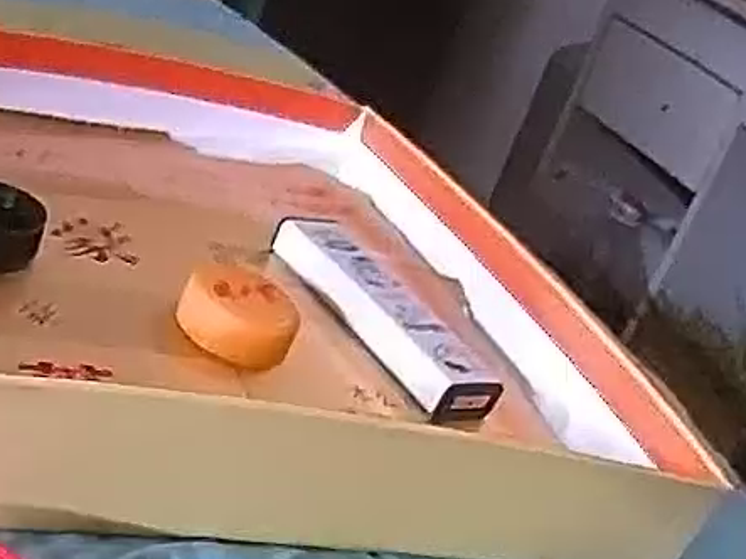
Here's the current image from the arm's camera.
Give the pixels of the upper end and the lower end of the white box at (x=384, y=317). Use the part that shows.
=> (x=284, y=218) and (x=480, y=422)
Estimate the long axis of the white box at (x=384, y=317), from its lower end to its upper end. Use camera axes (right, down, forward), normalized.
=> (-0.59, -0.58, 0.56)
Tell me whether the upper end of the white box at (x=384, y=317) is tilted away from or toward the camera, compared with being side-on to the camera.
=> away from the camera
